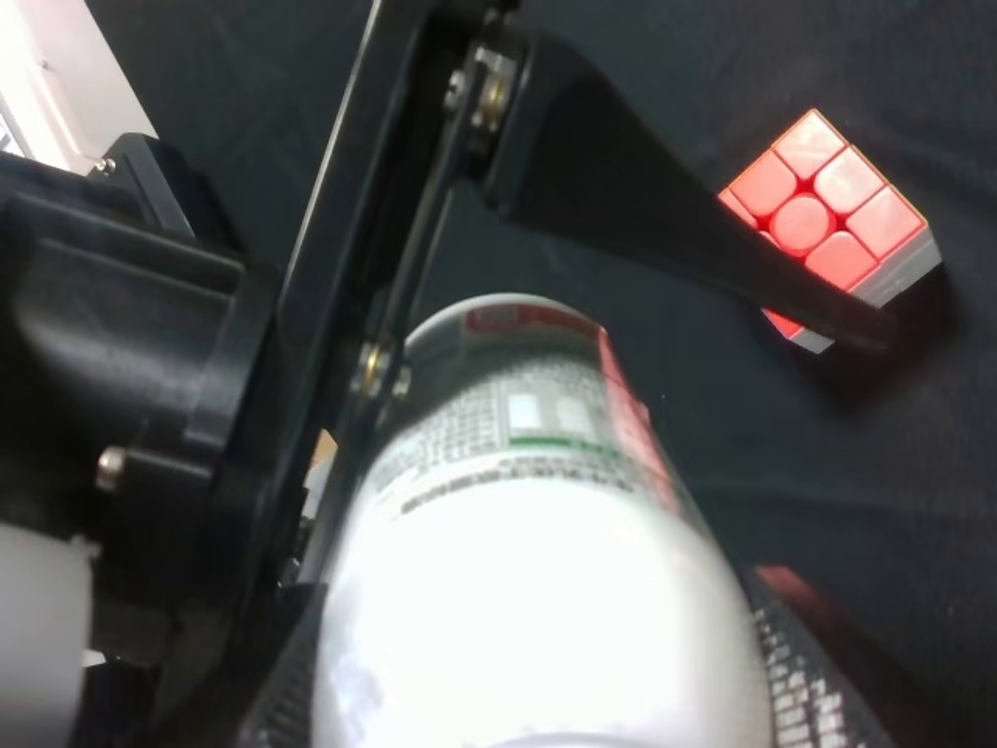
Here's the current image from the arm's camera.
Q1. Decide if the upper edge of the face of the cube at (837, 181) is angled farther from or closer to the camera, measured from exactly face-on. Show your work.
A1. Normal (right, down, forward): x=-0.48, y=-0.08, z=-0.87
Result: Farther from the camera.

